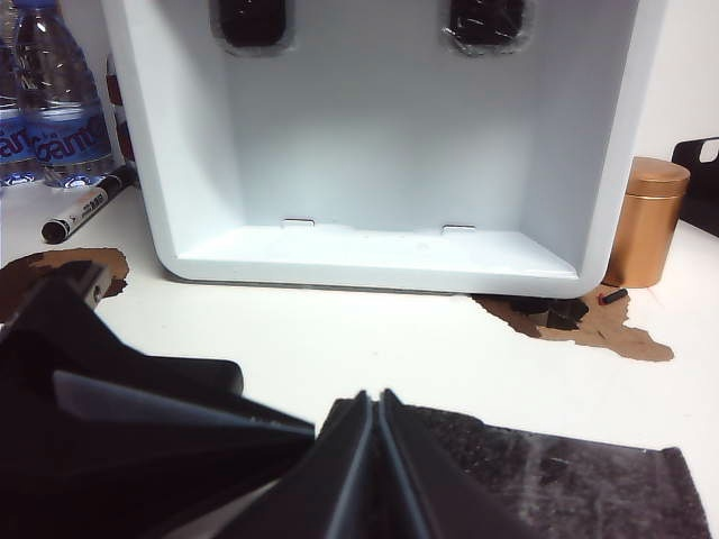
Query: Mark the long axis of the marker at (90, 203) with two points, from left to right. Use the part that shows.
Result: (46, 240) and (132, 168)
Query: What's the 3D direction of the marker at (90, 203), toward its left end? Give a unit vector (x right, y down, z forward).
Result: (-0.01, 0.50, -0.87)
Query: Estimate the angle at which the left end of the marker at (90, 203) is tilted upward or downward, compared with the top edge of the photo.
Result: down by 40 degrees
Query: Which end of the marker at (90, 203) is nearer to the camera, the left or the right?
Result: left
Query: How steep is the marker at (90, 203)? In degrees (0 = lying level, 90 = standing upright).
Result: 0 degrees
